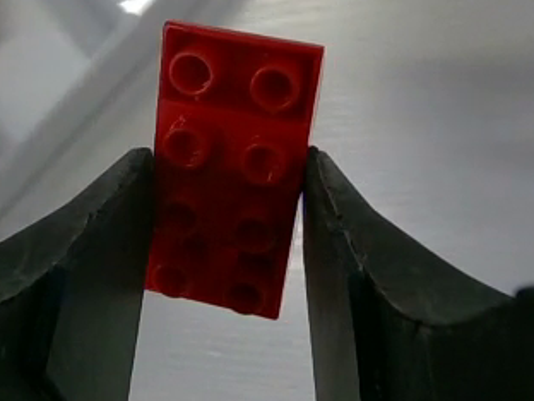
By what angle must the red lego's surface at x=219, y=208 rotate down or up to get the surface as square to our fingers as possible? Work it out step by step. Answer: Normal (right, down, forward): [-0.04, 0.45, -0.89]
Fingers: [0.00, -0.87, 0.50]
Result: Turn it down by 33 deg
